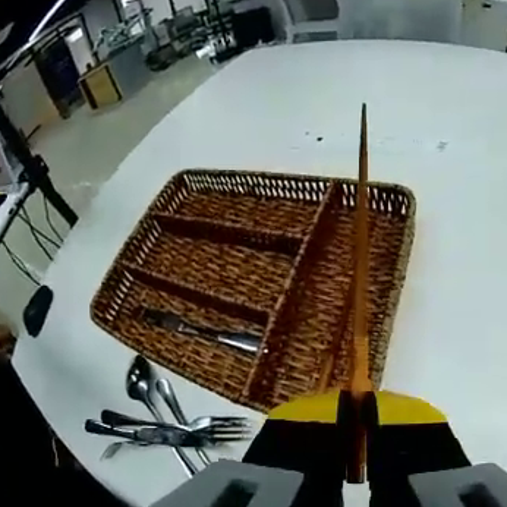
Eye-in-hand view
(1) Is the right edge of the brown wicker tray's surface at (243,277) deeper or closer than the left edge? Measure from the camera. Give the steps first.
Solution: Normal (right, down, forward): x=-0.36, y=-0.56, z=-0.75
Result: closer
